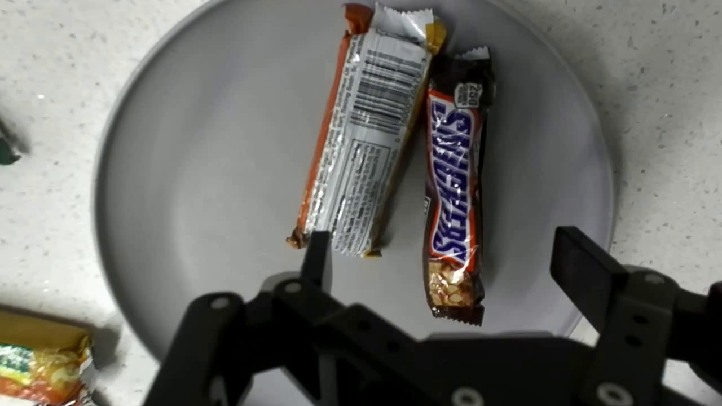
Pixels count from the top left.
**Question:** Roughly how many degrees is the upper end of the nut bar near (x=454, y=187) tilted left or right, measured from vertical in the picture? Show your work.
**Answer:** Ends: upper (x=456, y=49); lower (x=452, y=322)
Result: Right by 1 deg

